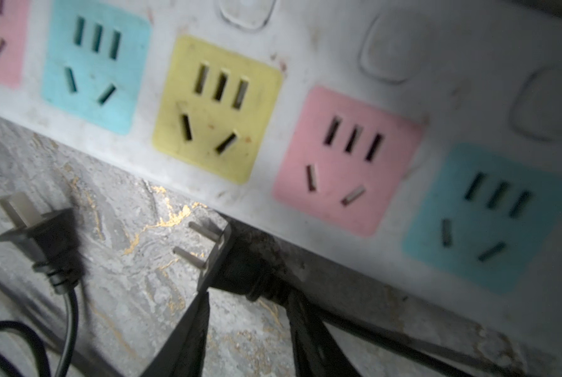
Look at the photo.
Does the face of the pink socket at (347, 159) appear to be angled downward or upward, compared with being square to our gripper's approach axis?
Up.
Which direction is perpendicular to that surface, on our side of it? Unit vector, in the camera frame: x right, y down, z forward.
x=0.02, y=0.20, z=-0.98
